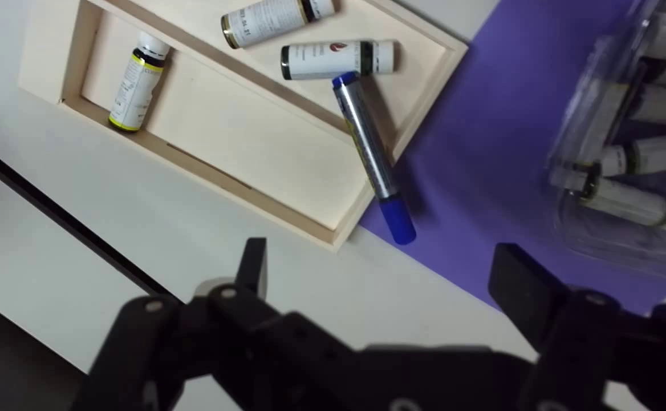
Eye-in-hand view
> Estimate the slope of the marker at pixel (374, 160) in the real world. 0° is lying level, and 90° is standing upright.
6 degrees
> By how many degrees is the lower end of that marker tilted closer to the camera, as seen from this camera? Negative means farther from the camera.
-11
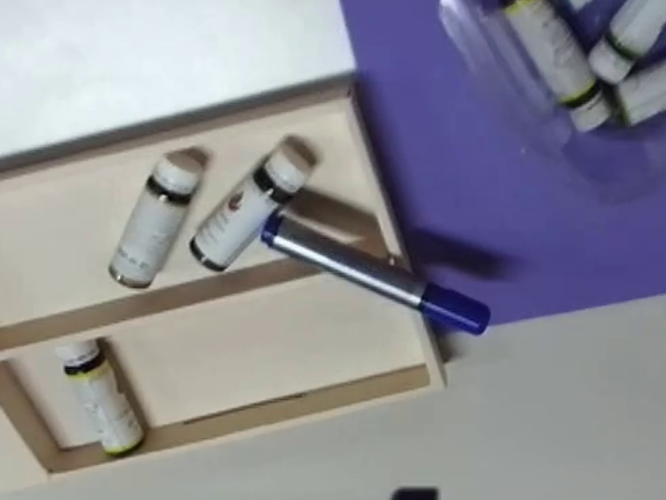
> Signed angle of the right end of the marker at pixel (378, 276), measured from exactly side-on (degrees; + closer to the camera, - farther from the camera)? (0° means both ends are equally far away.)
-3
